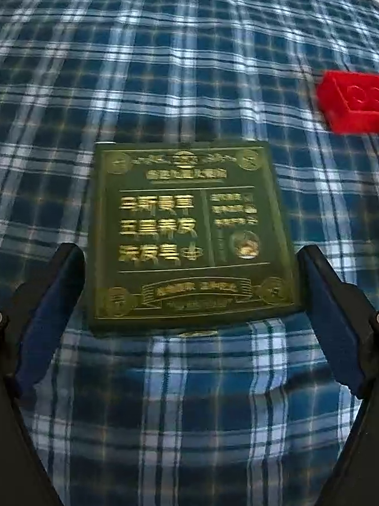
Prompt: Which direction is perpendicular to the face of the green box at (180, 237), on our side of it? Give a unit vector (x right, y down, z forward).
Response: (0.06, -0.31, -0.95)

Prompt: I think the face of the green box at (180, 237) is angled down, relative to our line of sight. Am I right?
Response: no

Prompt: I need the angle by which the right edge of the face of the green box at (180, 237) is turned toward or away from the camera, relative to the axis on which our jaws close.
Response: away by 3 deg

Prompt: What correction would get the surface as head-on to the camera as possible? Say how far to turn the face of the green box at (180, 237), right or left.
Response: turn it left by 2 deg

